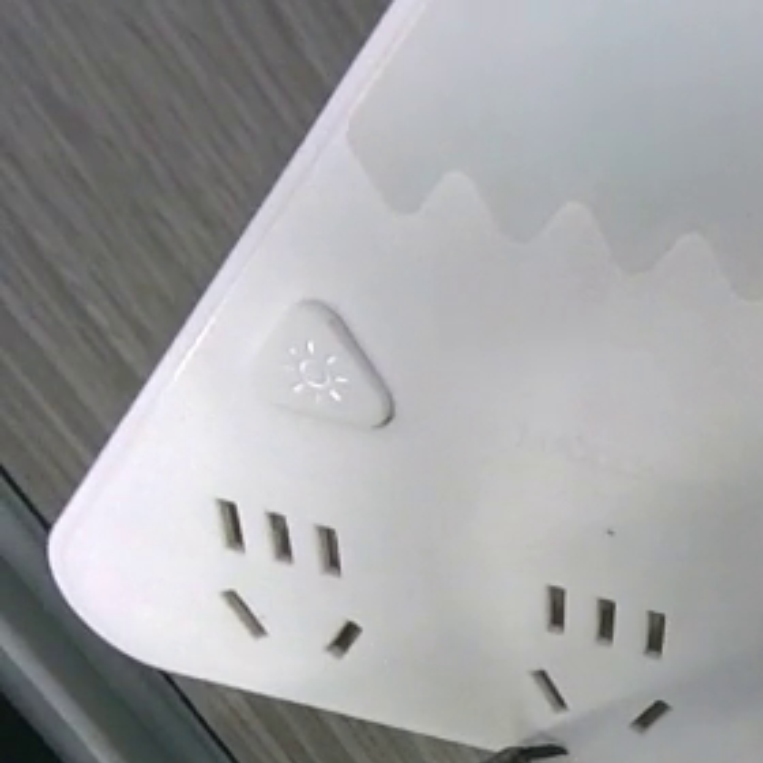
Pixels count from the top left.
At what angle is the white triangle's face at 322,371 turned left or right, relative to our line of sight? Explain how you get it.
Normal (right, down, forward): (-0.46, 0.23, -0.86)
Result: Left by 31 degrees.
